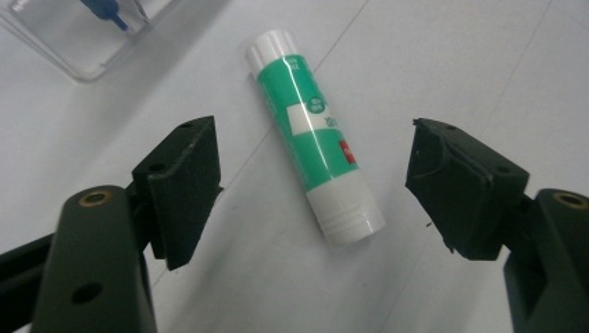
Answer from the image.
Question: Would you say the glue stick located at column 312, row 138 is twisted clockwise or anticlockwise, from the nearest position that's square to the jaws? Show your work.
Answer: Ends: upper column 263, row 32; lower column 359, row 240
Axis, lower to upper (right, down, forward): [-0.40, -0.90, 0.16]
Fingers: [0.00, -0.30, 0.95]
Result: anticlockwise

